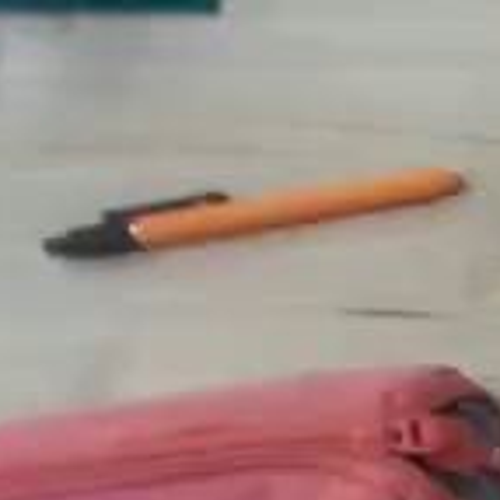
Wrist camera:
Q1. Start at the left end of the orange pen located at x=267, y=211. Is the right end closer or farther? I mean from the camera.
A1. closer

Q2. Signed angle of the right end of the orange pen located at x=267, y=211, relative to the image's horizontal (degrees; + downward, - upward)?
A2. -8

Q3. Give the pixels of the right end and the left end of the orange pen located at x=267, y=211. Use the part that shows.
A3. x=464, y=183 and x=44, y=242

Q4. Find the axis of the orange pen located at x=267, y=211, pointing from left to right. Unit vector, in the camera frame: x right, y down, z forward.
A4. (0.88, -0.20, -0.43)

